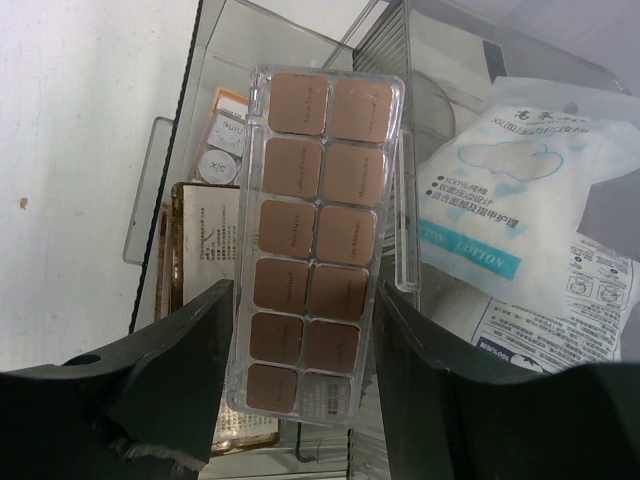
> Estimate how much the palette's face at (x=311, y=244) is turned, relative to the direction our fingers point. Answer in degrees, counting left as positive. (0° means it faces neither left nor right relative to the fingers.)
4
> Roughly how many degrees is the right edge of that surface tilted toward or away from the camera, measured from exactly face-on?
toward the camera by 4 deg
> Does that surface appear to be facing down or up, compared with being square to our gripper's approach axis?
up
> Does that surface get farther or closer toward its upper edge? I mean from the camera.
closer
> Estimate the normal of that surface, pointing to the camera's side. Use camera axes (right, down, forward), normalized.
x=-0.06, y=0.16, z=-0.99
